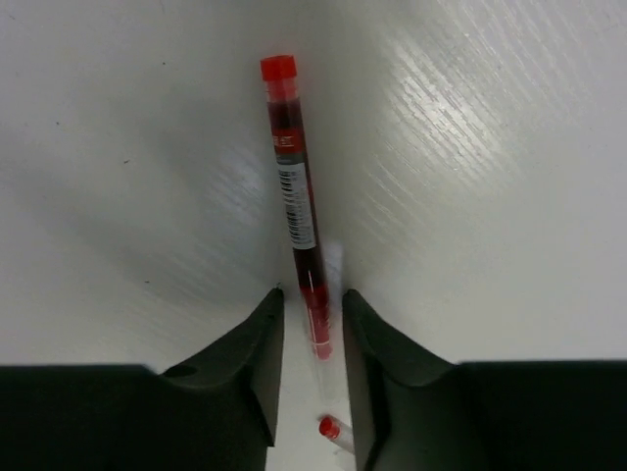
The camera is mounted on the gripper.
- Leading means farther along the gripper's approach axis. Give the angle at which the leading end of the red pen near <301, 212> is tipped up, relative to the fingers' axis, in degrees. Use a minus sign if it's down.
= 73
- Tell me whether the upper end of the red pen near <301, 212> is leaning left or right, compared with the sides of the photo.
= Left.
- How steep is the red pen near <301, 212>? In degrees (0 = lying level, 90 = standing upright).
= 1 deg.
